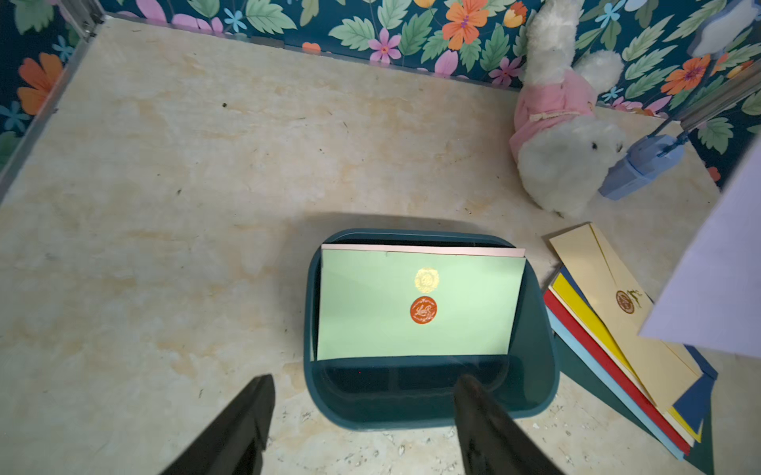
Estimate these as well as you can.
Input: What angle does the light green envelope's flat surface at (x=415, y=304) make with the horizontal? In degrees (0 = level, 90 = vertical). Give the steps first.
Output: Normal (right, down, forward): (0.24, 0.19, -0.95)
Up: (0.22, -0.41, -0.88)
Result: 35 degrees
